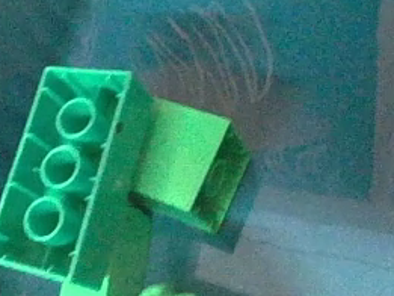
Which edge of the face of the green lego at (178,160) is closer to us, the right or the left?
right

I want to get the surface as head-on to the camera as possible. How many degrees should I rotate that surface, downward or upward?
turn it 20° down

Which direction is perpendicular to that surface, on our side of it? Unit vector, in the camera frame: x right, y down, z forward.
[-0.25, -0.35, -0.90]

